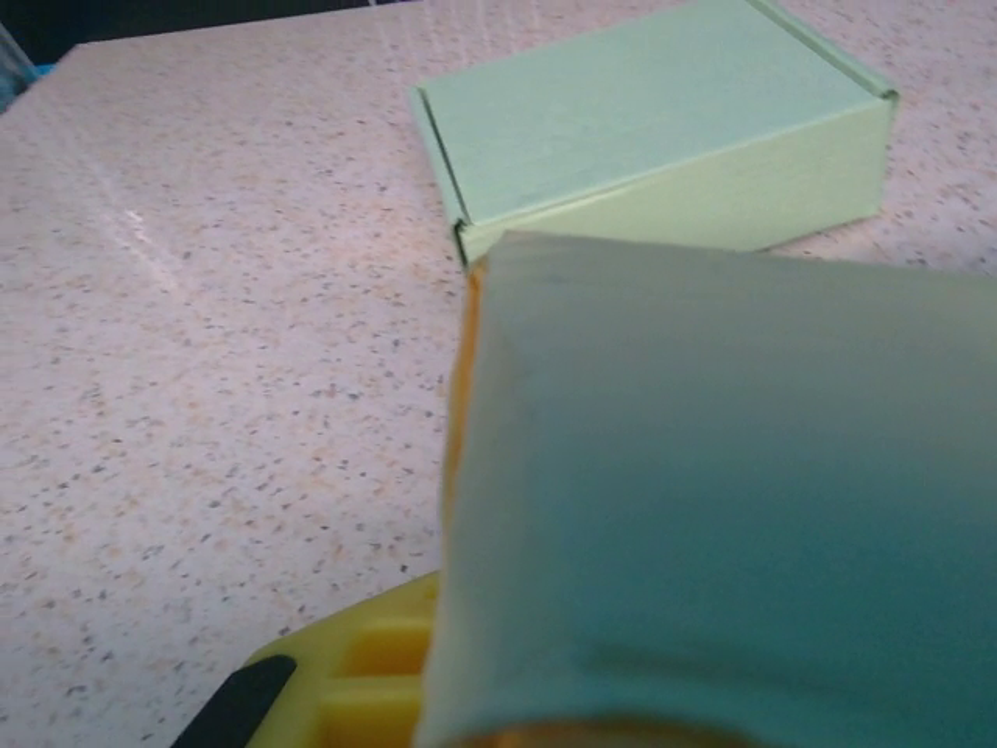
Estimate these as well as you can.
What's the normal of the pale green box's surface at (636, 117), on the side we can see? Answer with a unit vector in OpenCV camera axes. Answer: (-0.18, -0.58, -0.79)
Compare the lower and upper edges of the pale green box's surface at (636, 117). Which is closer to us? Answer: The lower edge.
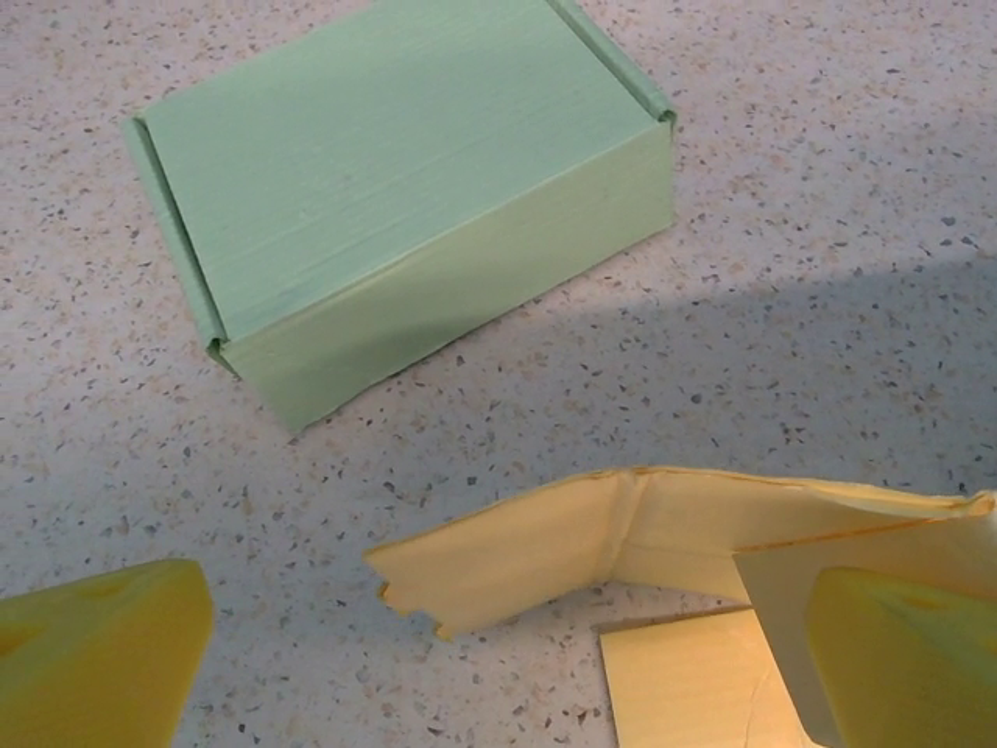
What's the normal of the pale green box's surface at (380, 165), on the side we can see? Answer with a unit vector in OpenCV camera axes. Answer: (-0.11, -0.37, -0.92)
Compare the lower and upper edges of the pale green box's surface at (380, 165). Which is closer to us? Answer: The lower edge.
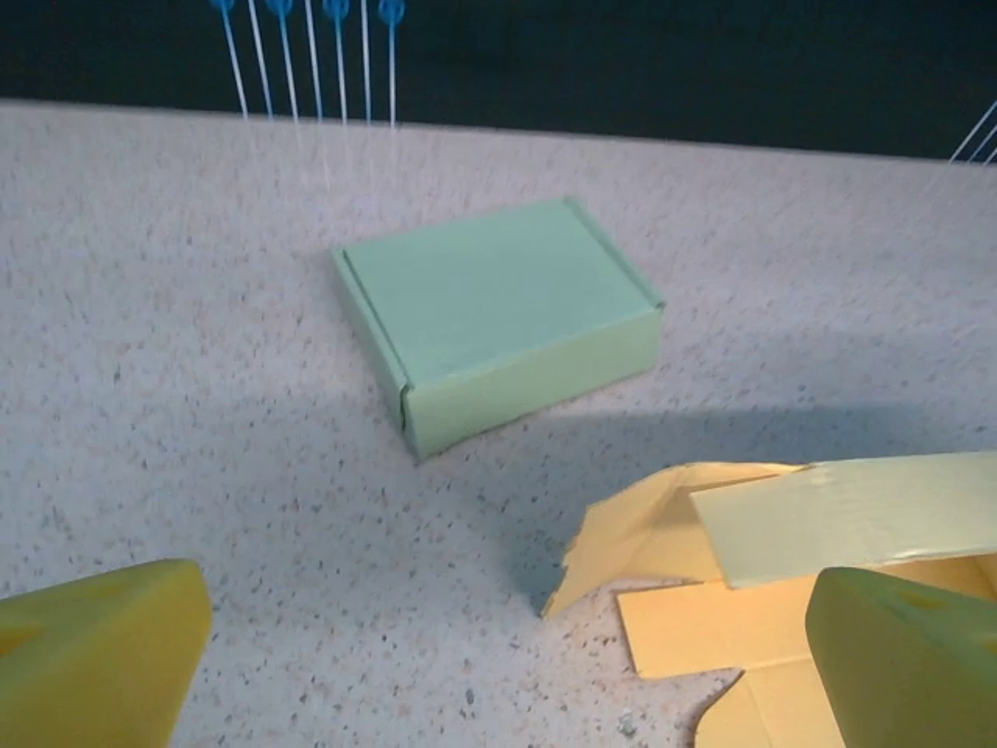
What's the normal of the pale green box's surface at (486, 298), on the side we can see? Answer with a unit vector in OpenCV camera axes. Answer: (0.11, -0.60, -0.79)
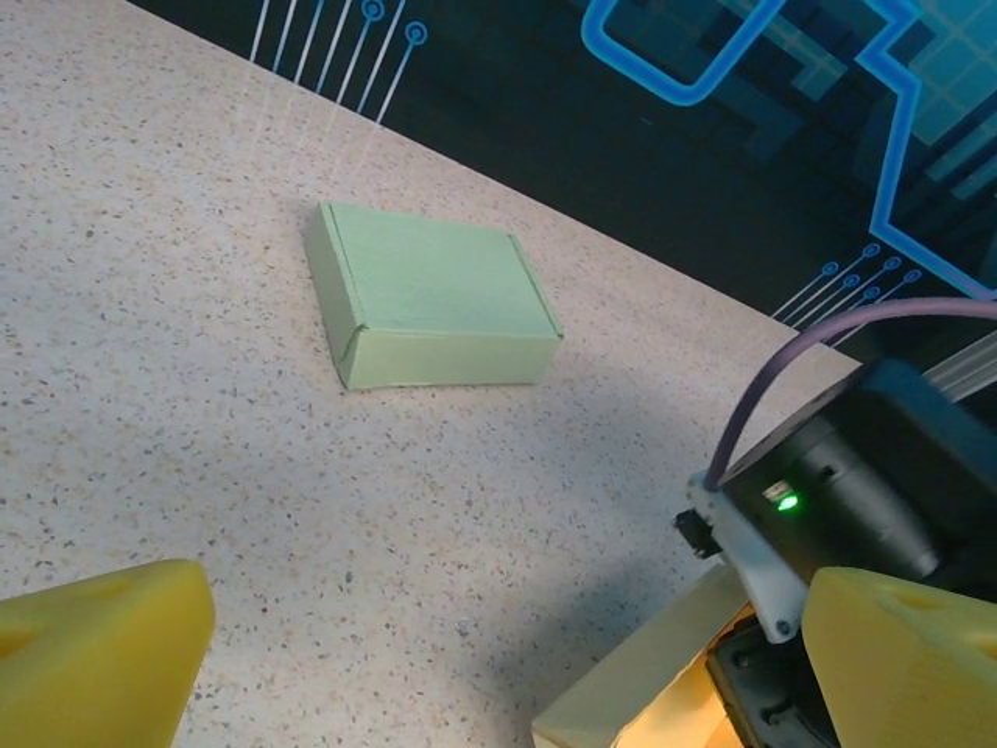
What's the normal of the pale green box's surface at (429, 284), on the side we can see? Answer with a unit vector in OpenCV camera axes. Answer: (0.48, -0.56, -0.67)
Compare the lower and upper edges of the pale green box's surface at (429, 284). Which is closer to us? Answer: The lower edge.
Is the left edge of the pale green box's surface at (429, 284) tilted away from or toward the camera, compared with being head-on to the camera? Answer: Toward the camera.
